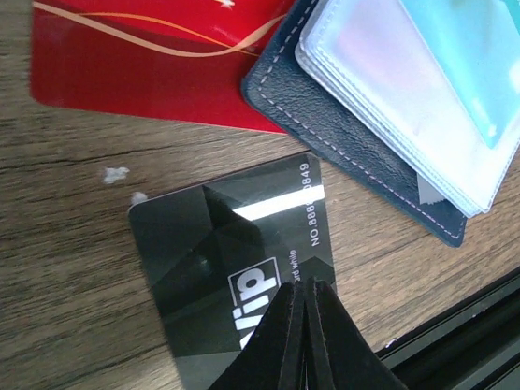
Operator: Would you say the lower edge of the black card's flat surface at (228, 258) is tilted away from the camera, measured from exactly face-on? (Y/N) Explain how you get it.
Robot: Normal (right, down, forward): (0.40, 0.27, -0.88)
Result: Y
